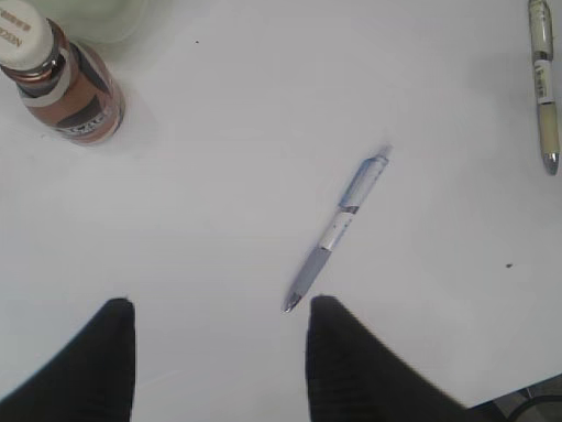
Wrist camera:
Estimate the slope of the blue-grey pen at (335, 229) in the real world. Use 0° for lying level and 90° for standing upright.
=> 1 deg
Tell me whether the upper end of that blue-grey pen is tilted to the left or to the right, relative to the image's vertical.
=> To the right
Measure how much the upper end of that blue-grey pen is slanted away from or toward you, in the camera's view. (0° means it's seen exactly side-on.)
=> 8 deg away from me
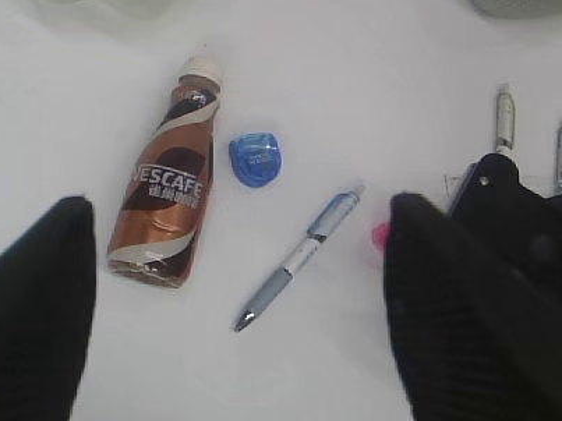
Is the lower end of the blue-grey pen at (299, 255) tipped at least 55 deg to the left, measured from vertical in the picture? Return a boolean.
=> False
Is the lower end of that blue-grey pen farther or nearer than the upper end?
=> Nearer
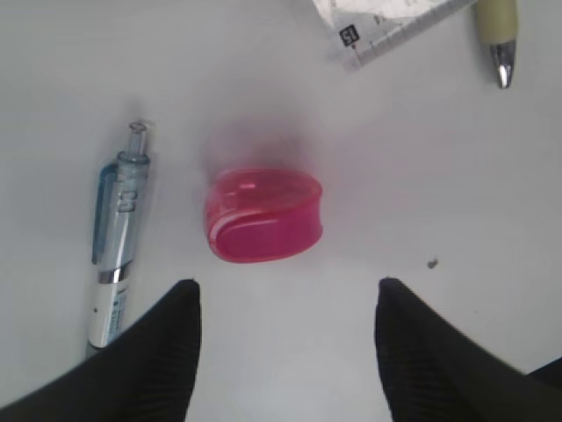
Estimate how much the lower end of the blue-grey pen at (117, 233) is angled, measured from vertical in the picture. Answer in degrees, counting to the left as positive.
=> 7
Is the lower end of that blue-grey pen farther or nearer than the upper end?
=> Farther
